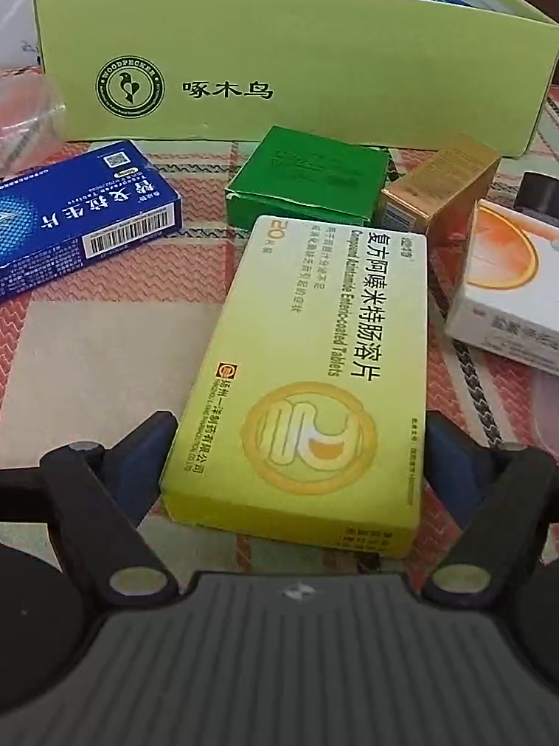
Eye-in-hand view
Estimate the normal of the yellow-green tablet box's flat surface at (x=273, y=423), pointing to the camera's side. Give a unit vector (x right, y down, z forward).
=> x=-0.02, y=-0.55, z=-0.83
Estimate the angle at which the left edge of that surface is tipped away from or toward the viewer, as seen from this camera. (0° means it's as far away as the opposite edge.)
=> 2° away from the viewer.
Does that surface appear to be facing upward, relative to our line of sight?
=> Yes.
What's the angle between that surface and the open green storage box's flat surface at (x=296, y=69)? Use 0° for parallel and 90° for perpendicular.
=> 88°.
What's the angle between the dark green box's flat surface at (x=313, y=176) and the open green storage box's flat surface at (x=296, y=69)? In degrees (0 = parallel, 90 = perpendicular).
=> 89°.
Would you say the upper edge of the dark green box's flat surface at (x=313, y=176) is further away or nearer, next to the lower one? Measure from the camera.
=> Further away.
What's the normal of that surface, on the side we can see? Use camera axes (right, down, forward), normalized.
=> x=0.07, y=-0.57, z=-0.82
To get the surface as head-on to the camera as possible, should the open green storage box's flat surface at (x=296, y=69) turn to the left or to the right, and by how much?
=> Turn it 5° to the left.
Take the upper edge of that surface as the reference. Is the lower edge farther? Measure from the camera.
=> Yes.
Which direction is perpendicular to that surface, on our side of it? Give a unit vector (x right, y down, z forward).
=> x=0.05, y=0.81, z=-0.58
